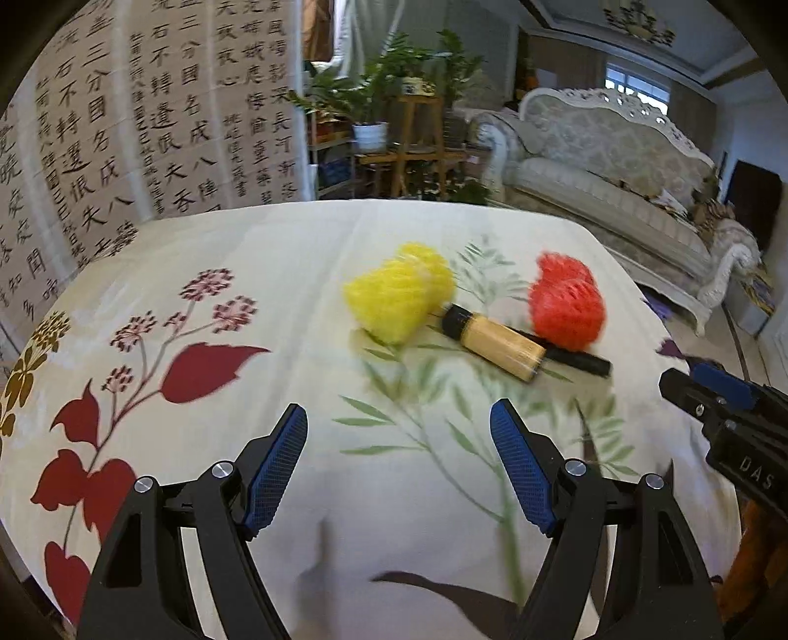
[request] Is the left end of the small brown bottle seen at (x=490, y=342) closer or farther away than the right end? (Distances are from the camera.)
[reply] Farther away
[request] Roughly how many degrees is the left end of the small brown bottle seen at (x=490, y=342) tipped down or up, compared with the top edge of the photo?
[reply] 30 degrees up
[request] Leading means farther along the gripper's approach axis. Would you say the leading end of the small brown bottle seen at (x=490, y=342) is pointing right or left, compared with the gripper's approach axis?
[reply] Left
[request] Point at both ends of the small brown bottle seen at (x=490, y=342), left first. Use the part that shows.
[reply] (x=443, y=315) and (x=537, y=369)
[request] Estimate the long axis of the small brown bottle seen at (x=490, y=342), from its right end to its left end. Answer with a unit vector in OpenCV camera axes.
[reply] (-0.75, -0.45, 0.48)
